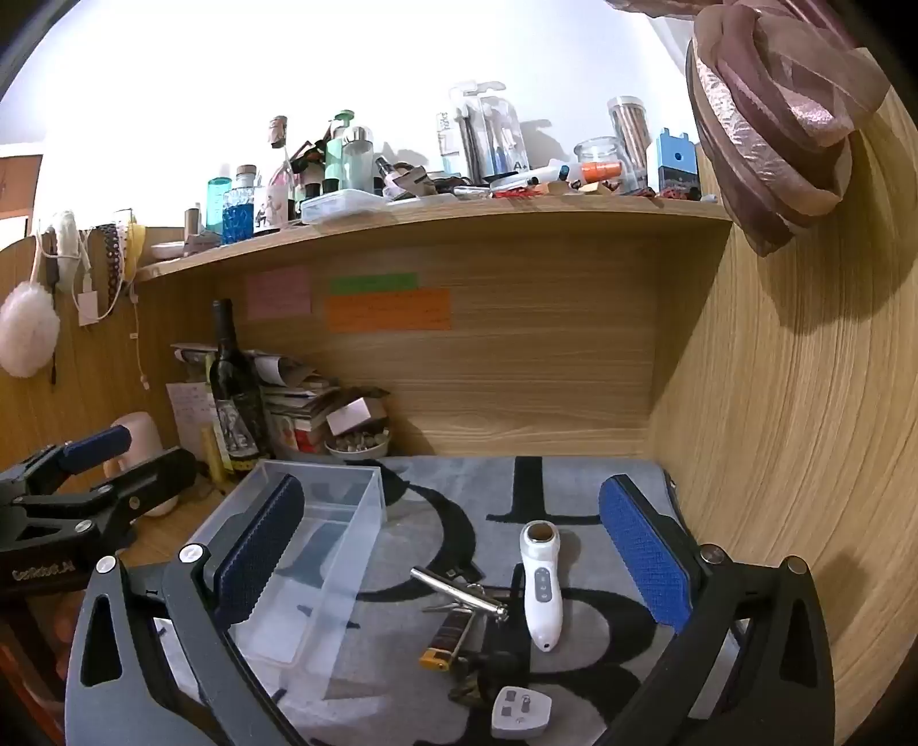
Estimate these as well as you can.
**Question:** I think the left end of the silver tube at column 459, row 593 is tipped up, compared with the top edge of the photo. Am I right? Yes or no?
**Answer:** Yes.

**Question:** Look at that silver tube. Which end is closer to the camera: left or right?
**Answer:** Right.

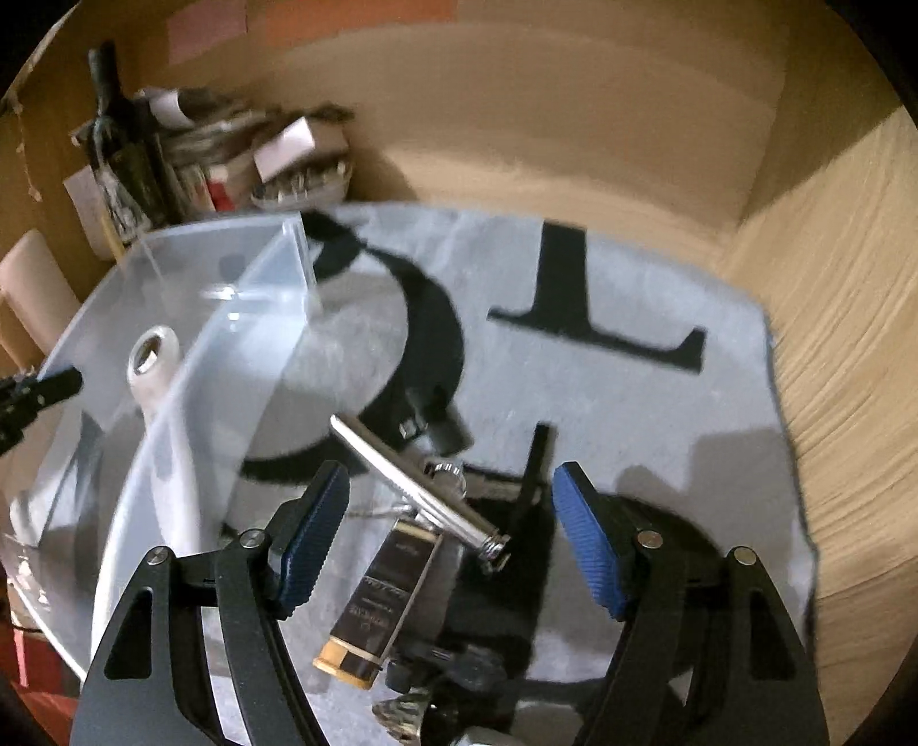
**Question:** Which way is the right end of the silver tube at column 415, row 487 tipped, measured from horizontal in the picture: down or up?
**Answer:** Down.

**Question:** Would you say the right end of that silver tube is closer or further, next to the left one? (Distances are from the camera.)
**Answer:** Closer.

